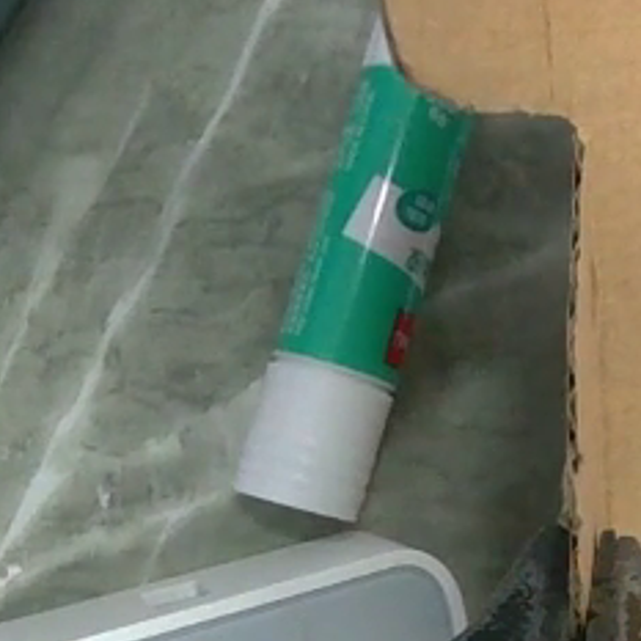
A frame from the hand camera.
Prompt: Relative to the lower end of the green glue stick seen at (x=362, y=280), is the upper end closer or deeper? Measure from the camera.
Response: deeper

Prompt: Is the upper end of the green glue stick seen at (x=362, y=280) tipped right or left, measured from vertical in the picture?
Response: right

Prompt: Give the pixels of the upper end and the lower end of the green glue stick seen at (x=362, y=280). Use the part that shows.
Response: (x=434, y=45) and (x=293, y=511)

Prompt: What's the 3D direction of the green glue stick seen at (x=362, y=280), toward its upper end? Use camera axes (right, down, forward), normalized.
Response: (0.29, -0.95, 0.10)

